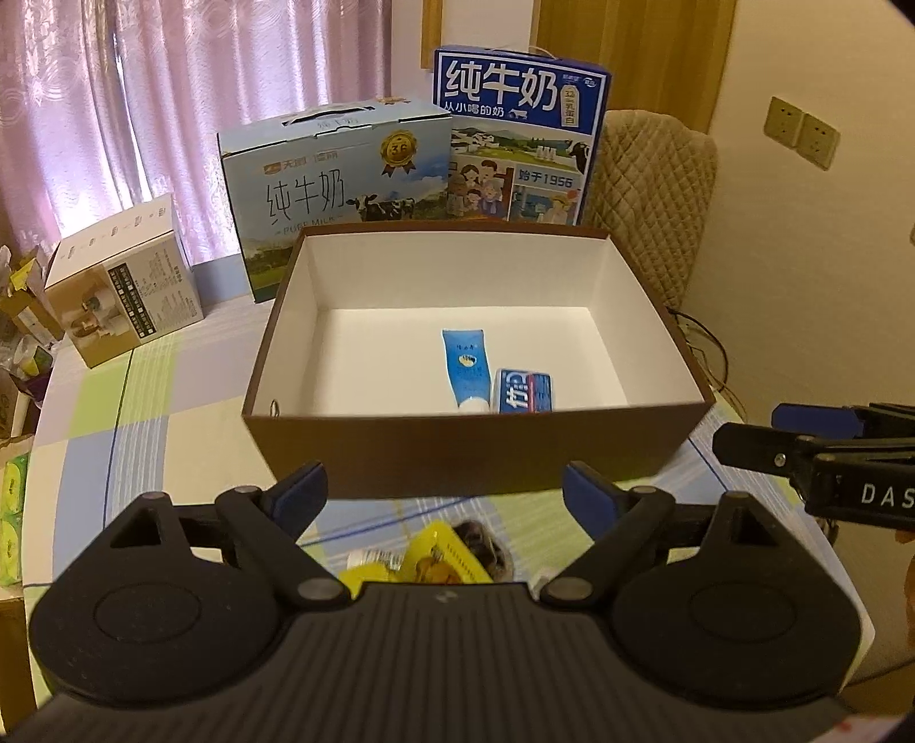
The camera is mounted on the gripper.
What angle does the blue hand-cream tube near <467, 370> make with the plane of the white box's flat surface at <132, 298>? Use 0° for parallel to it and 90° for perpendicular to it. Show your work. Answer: Ends: lower <473, 413>; upper <460, 327>
Axis, upper to lower (right, down, forward): x=0.08, y=0.65, z=-0.76
Other normal: x=0.56, y=0.66, z=-0.50
Result: 59°
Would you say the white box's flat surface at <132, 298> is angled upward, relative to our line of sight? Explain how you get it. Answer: Normal (right, down, forward): x=0.56, y=0.66, z=-0.50
Result: nope
